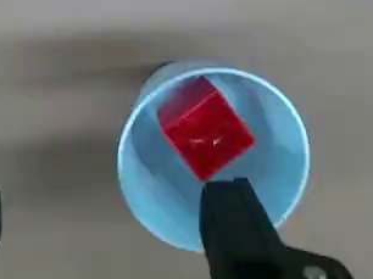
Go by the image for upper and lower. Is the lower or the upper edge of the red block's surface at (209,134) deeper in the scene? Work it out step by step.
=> Normal (right, down, forward): x=0.07, y=0.25, z=-0.96
Result: the lower edge
